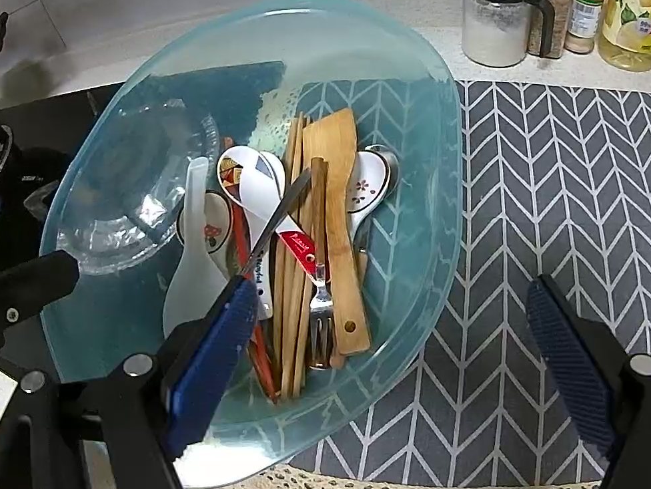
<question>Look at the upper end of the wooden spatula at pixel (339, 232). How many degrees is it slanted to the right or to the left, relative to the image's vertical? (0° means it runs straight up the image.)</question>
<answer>5° left</answer>
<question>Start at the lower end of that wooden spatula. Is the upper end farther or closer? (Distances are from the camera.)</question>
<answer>Farther</answer>
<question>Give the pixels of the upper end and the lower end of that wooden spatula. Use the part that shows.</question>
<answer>(330, 109) and (352, 354)</answer>
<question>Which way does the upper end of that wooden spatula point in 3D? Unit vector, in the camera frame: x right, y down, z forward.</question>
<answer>[-0.06, -0.90, 0.44]</answer>
